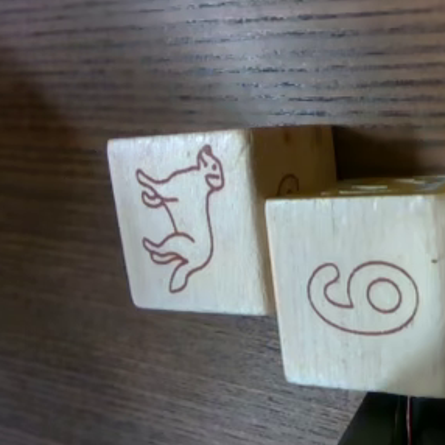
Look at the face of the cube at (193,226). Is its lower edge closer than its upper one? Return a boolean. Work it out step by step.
Normal (right, down, forward): (-0.61, 0.22, -0.76)
Result: false
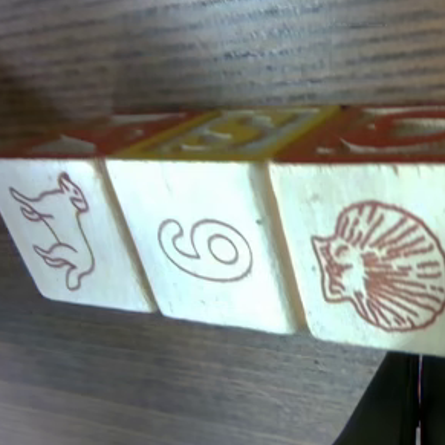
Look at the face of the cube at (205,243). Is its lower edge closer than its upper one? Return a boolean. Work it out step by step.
Normal (right, down, forward): (-0.58, 0.46, -0.67)
Result: false
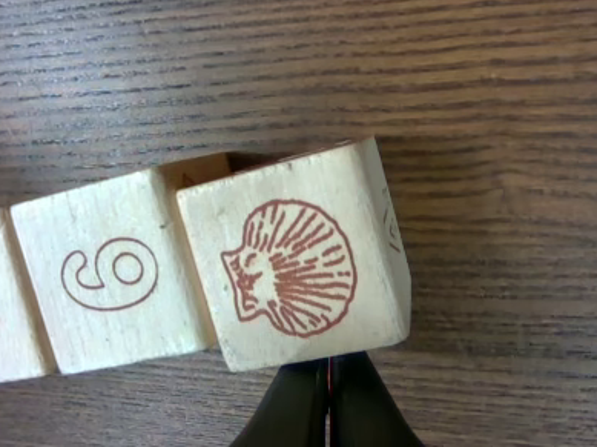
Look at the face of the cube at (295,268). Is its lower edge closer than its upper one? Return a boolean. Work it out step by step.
Normal (right, down, forward): (-0.22, 0.23, -0.95)
Result: false
